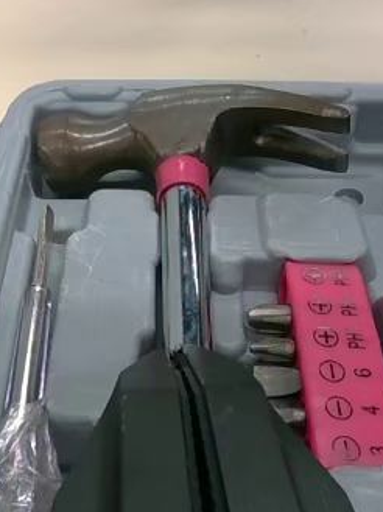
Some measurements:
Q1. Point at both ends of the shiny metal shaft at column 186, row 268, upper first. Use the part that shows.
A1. column 183, row 184 and column 188, row 351

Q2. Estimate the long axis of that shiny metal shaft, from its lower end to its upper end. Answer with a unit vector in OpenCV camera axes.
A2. (-0.03, -0.75, 0.66)

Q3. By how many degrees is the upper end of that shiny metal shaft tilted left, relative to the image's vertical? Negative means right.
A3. 2

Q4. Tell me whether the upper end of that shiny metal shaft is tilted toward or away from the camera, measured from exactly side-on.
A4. away from the camera

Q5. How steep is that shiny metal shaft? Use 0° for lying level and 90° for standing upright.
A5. 1°

